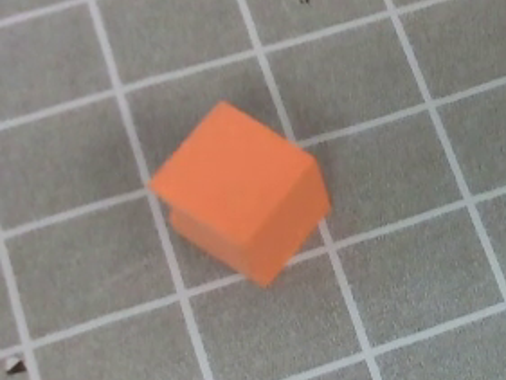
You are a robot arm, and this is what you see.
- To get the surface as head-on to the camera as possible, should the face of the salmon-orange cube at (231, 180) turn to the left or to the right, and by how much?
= turn it right by 16 degrees
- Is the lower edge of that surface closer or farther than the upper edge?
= closer
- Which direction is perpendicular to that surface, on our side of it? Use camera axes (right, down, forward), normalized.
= x=-0.22, y=-0.46, z=-0.86
